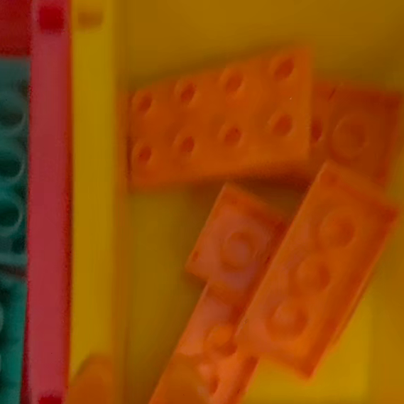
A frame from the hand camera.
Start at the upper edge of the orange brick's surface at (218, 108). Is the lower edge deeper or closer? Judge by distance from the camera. Closer
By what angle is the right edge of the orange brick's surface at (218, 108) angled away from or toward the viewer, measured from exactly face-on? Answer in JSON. {"direction": "toward", "degrees": 7}
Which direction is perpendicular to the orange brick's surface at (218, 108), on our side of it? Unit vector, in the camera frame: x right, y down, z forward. [-0.13, -0.30, -0.95]
